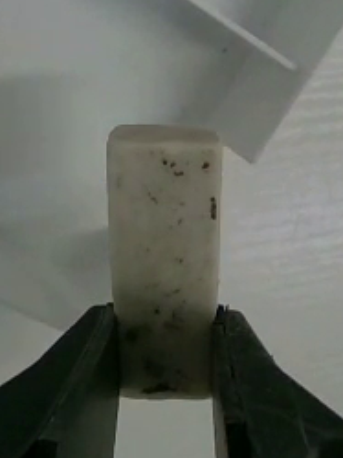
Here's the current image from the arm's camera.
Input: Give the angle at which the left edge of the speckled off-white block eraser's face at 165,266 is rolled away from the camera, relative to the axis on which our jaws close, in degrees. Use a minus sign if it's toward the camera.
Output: -1
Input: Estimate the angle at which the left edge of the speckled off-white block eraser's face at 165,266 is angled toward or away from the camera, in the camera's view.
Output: 1° away from the camera
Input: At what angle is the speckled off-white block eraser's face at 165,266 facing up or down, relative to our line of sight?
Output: 23° down
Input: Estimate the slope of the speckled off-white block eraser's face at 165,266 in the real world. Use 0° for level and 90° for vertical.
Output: 16°
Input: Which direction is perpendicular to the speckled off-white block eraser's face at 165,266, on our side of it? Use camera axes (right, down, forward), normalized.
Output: (-0.02, 0.34, -0.94)
